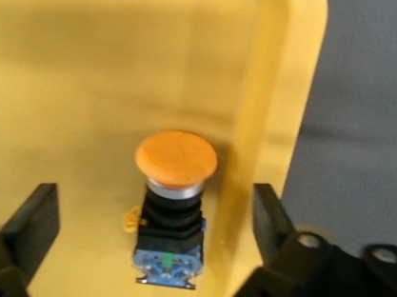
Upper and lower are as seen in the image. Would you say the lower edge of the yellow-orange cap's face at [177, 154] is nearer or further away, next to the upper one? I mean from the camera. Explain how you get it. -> Normal (right, down, forward): [0.12, -0.69, -0.71]
Result: nearer
